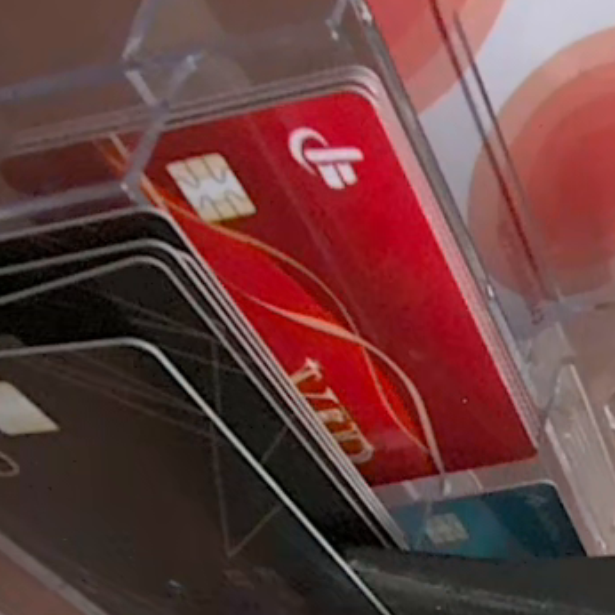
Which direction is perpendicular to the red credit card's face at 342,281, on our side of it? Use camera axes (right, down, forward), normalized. (-0.04, 0.72, -0.69)
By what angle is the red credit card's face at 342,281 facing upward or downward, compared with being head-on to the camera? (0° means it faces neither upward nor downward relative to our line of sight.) 45 degrees down
